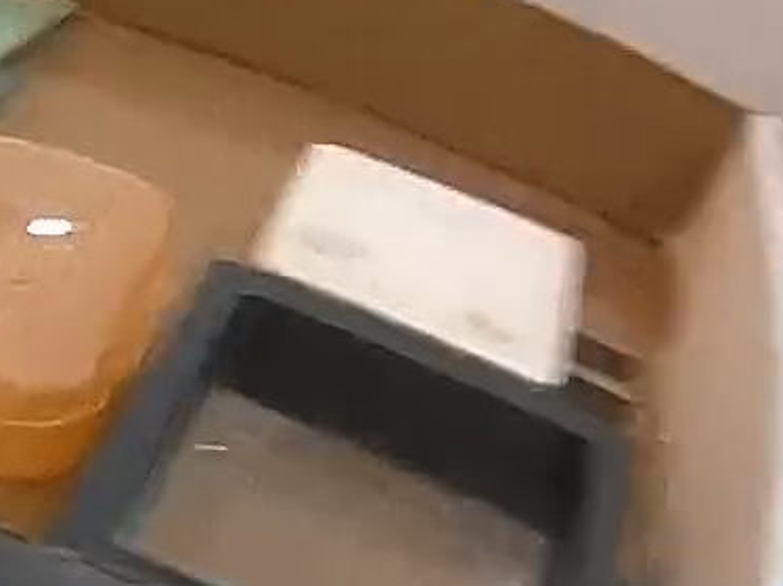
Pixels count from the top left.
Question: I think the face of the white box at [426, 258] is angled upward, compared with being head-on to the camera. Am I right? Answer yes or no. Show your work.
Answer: Normal (right, down, forward): x=0.28, y=-0.76, z=-0.58
Result: Yes.

